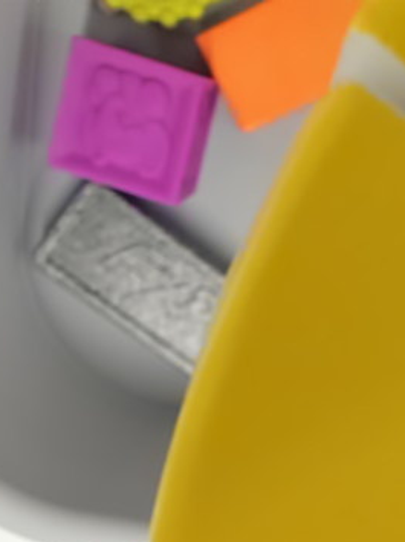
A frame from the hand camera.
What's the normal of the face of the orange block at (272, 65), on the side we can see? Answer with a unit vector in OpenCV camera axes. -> (-0.13, 0.21, -0.97)
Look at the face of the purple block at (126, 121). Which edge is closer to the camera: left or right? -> right
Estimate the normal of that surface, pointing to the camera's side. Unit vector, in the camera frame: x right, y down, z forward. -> (-0.16, 0.15, -0.97)
